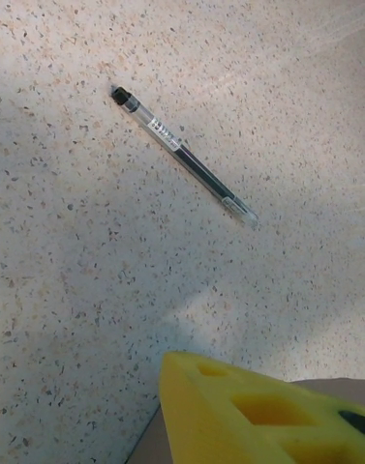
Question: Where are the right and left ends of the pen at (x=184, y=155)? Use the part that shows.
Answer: (x=255, y=226) and (x=114, y=88)

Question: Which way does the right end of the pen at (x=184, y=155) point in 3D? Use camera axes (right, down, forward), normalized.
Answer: [0.57, 0.50, 0.66]

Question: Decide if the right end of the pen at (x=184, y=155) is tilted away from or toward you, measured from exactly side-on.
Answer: away

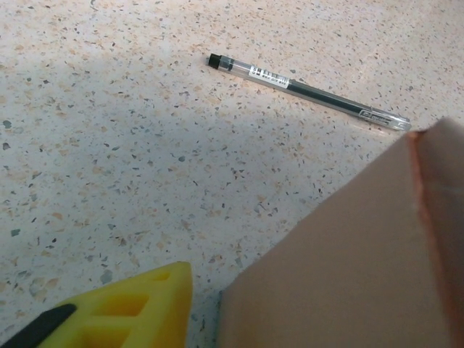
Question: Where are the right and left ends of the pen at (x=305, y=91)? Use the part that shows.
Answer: (x=410, y=128) and (x=209, y=58)

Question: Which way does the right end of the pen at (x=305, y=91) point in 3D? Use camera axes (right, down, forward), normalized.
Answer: [0.95, 0.27, 0.15]

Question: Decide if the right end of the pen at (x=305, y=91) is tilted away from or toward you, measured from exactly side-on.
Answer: away

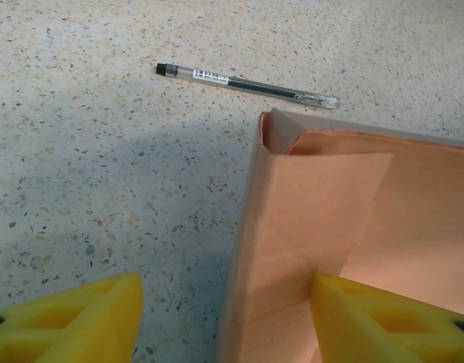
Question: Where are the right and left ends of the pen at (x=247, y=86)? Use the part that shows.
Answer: (x=340, y=105) and (x=156, y=67)

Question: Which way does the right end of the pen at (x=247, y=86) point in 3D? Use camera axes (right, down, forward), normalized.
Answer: [0.97, 0.15, 0.20]

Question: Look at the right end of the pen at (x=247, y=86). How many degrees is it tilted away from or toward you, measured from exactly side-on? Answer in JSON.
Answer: {"direction": "away", "degrees": 12}

